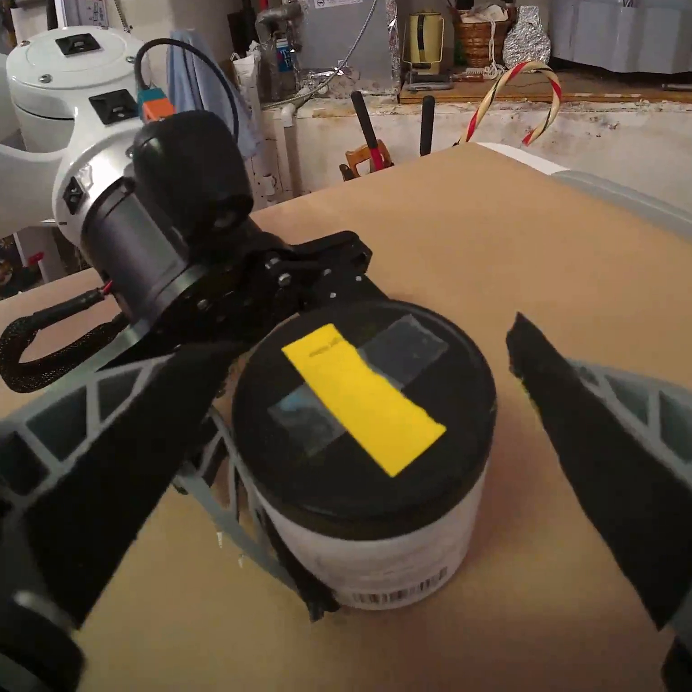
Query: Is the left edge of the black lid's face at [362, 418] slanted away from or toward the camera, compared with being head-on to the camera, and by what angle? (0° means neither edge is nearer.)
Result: 5° away from the camera
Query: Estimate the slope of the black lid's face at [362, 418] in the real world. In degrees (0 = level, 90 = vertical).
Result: 5°
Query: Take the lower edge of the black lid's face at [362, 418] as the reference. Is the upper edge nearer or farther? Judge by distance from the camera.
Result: farther
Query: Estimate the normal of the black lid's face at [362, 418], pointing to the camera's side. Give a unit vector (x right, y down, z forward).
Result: [-0.11, -0.62, -0.78]
